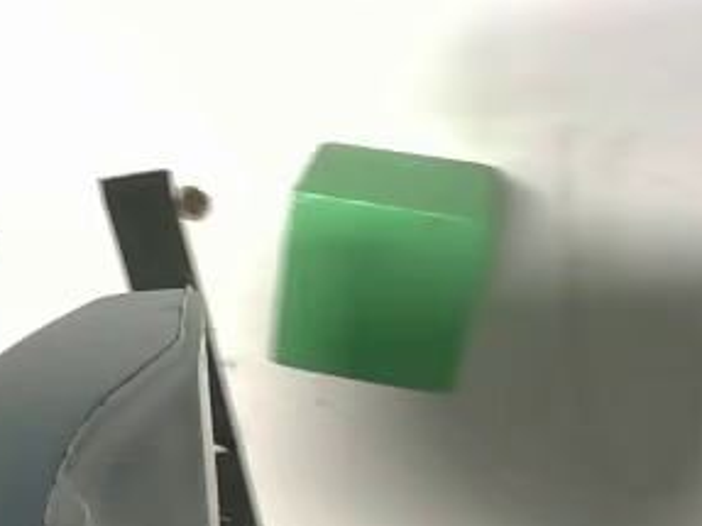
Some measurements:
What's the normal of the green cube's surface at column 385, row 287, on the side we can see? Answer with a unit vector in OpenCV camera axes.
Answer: x=-0.13, y=0.36, z=-0.92
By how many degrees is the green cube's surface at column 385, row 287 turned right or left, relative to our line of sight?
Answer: 6 deg left
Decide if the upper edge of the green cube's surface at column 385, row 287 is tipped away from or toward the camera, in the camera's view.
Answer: Toward the camera
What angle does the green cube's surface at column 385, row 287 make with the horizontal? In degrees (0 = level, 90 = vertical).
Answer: 0 deg
